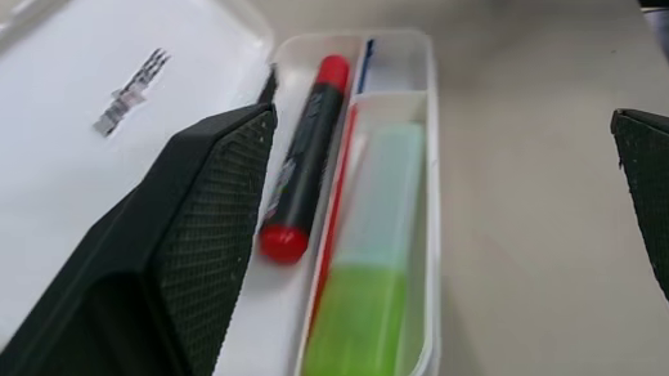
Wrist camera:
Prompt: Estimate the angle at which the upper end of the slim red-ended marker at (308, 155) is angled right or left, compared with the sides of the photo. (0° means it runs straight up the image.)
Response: Right by 17 deg

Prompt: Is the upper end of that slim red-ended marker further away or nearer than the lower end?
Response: Further away

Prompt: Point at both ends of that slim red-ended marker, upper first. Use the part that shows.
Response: (338, 55) and (276, 262)

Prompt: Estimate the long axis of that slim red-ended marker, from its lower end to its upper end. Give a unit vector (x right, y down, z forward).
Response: x=0.15, y=-0.70, z=0.70

